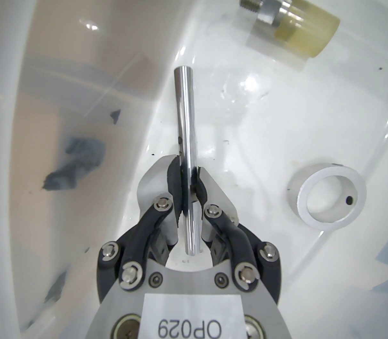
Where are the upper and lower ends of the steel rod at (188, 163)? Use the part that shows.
(183, 65) and (193, 255)

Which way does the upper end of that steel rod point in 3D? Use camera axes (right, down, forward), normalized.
x=-0.05, y=-0.98, z=-0.21

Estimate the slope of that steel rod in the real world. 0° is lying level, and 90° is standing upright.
1°.

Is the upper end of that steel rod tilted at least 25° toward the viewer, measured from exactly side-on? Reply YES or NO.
NO

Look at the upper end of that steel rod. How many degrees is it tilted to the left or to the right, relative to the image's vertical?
3° to the left.

